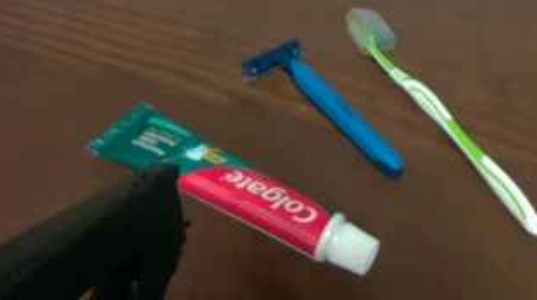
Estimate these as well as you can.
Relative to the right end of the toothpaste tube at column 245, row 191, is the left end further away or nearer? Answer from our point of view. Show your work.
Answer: Ends: left column 113, row 113; right column 371, row 264
Axis, right to left (right, down, forward): x=-0.78, y=-0.45, z=0.43
Result: Further away
